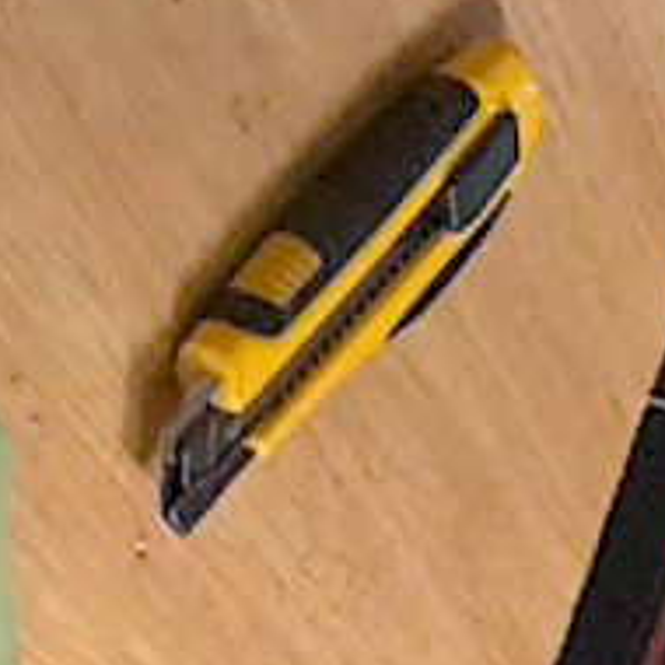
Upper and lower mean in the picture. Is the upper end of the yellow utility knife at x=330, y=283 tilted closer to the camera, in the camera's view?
Nope
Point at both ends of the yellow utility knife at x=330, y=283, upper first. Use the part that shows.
x=523, y=59 and x=144, y=499
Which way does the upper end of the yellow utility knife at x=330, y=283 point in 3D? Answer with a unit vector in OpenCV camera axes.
(0.52, -0.53, 0.68)
